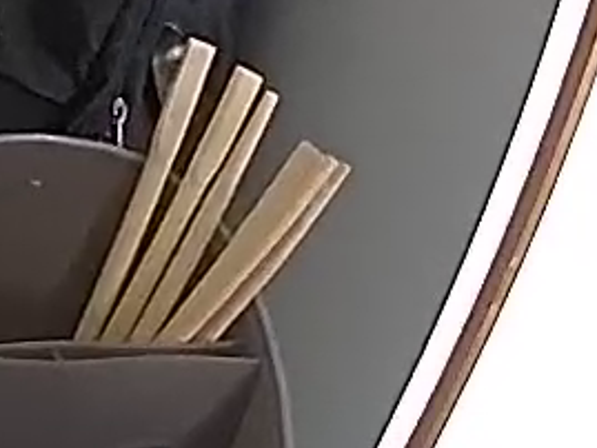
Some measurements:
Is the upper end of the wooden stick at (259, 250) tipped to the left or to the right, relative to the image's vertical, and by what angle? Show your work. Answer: Ends: upper (332, 152); lower (183, 346)
Result: right by 38 deg
